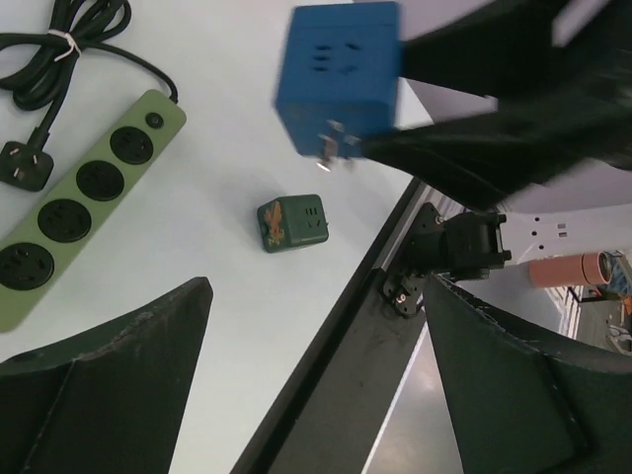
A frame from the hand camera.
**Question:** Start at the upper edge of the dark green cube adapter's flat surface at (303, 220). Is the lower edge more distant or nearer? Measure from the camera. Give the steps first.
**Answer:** Normal (right, down, forward): x=0.58, y=-0.19, z=-0.79
Result: nearer

